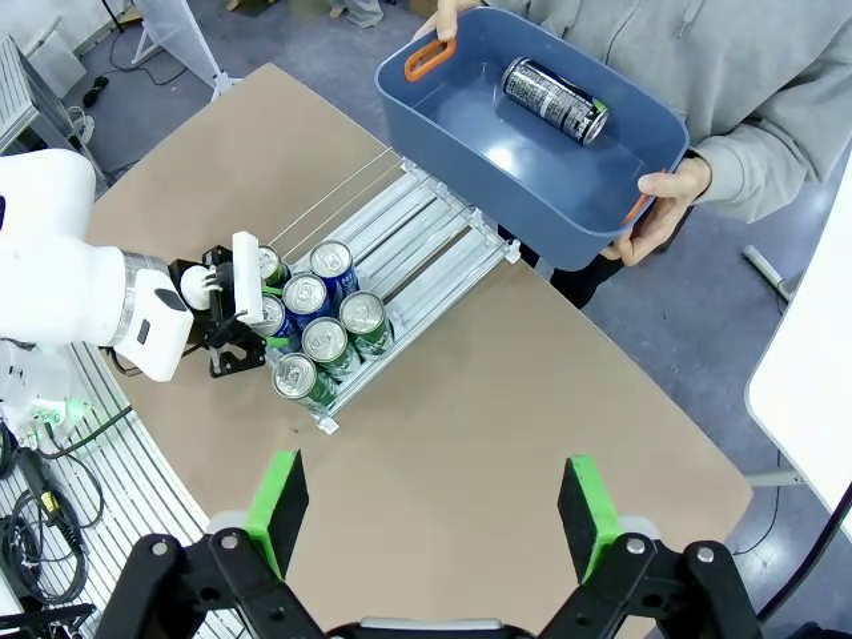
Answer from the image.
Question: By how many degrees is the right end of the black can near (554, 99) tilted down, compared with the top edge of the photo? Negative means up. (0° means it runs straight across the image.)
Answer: 32

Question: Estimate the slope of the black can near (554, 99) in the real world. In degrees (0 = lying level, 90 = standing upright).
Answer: 1 degree.

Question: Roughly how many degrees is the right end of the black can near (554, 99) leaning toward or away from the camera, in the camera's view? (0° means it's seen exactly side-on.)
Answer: Toward the camera by 14 degrees.

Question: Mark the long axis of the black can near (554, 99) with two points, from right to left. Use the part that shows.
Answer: (600, 130) and (506, 71)

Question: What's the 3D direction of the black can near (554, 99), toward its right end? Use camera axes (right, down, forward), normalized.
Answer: (0.76, 0.62, -0.19)

